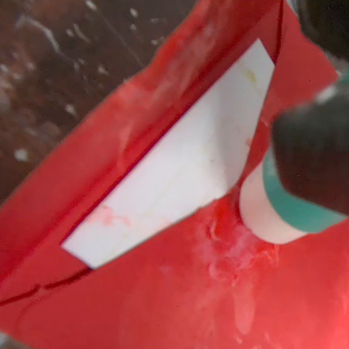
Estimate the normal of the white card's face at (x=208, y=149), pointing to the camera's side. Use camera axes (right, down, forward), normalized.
x=0.21, y=-0.29, z=-0.93
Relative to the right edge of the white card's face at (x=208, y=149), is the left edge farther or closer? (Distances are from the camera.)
Closer.
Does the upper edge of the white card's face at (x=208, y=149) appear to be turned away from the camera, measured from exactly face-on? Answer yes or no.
Yes.
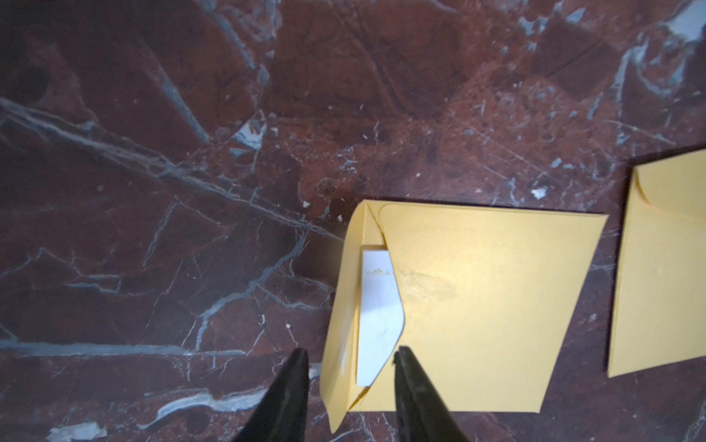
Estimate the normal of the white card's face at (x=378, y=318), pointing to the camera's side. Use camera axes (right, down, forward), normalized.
x=0.04, y=0.29, z=-0.96
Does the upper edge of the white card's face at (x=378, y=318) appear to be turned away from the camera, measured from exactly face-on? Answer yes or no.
No.
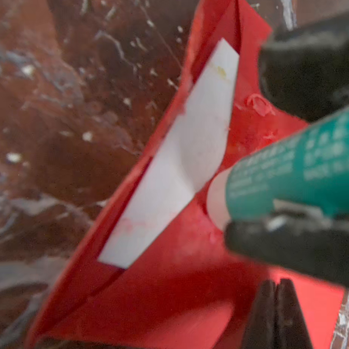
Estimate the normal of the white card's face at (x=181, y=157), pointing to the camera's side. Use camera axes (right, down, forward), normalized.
x=0.20, y=0.05, z=-0.98
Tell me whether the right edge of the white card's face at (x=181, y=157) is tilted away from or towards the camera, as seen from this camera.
Away.
